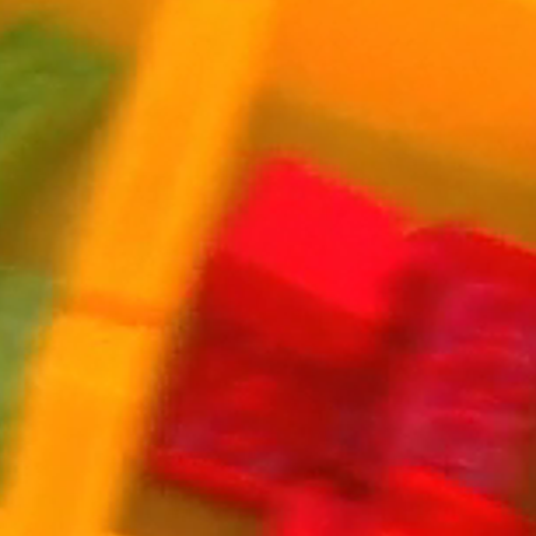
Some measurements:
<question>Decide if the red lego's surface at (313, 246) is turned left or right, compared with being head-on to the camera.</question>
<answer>right</answer>
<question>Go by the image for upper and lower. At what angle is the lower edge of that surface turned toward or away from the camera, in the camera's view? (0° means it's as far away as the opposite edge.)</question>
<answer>29 deg toward</answer>
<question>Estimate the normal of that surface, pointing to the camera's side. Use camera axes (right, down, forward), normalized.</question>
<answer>[0.11, -0.47, -0.88]</answer>
